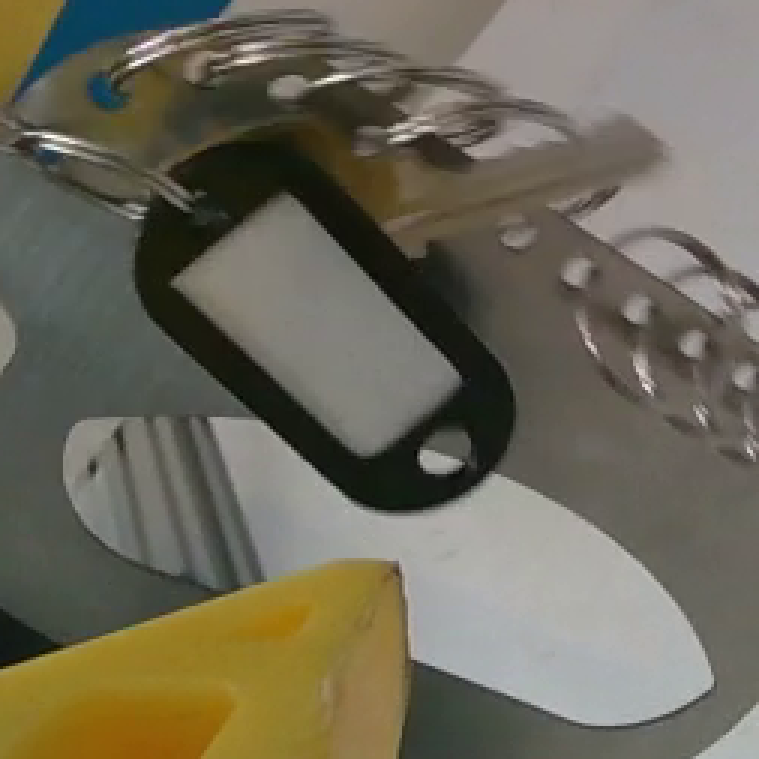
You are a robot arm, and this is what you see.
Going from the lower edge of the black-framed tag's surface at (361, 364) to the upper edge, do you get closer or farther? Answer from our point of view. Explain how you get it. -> Normal (right, down, forward): x=0.16, y=0.31, z=-0.94
Result: closer
